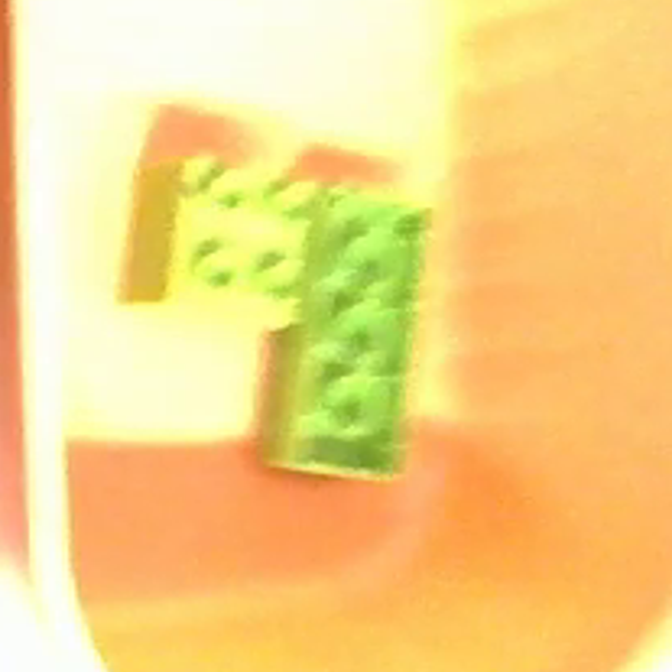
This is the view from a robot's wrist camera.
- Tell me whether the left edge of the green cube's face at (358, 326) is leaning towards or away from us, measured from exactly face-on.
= towards
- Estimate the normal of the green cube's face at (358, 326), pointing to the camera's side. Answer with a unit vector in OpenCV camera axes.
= (0.71, 0.05, -0.71)
